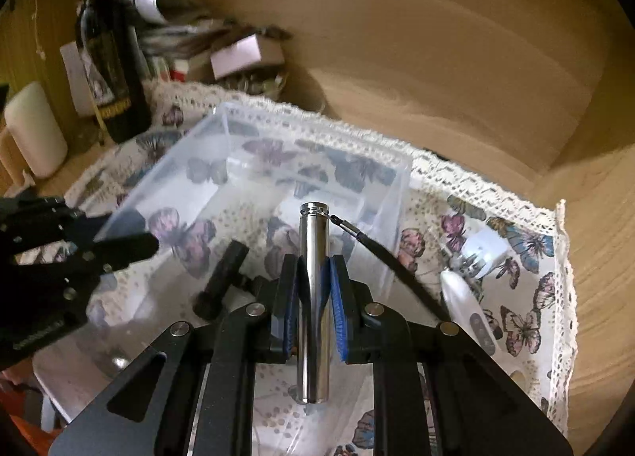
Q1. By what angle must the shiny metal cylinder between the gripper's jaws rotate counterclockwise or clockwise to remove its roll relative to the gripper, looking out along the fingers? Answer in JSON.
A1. {"turn": "CCW", "degrees": 1}

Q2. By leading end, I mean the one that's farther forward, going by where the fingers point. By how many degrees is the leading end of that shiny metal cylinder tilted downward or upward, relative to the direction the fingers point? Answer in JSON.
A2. {"direction": "up", "degrees": 48}

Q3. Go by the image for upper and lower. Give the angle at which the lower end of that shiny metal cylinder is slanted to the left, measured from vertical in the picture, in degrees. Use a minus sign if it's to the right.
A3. 1

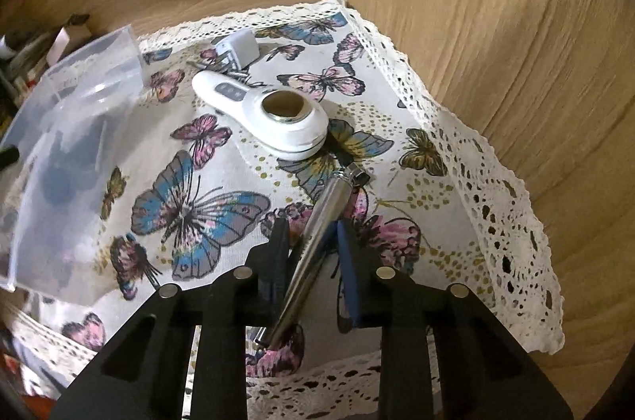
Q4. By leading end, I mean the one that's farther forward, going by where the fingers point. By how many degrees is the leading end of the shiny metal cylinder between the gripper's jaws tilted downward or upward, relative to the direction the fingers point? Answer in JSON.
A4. {"direction": "up", "degrees": 42}

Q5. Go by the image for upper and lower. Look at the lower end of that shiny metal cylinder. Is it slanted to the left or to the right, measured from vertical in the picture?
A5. Left.

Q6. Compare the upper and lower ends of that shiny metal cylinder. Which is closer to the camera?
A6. The lower end.

